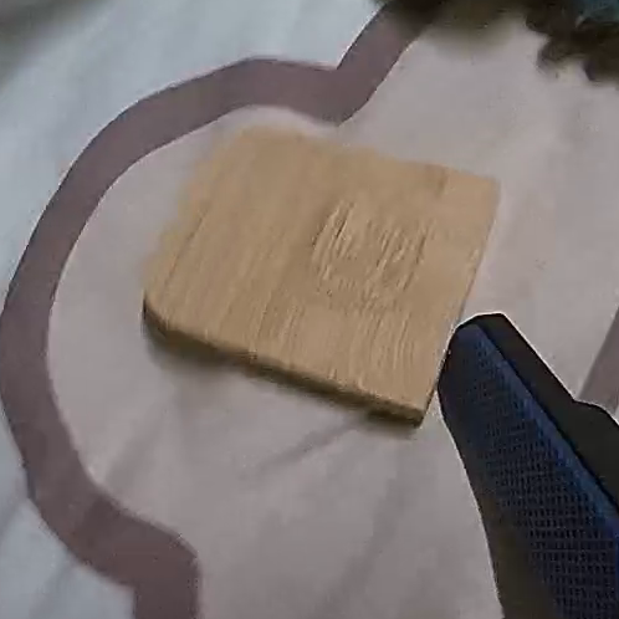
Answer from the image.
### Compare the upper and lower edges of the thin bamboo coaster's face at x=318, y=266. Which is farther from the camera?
upper

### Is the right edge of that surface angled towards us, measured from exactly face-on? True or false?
true

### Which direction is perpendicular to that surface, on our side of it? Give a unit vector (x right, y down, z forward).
(-0.21, -0.39, -0.90)

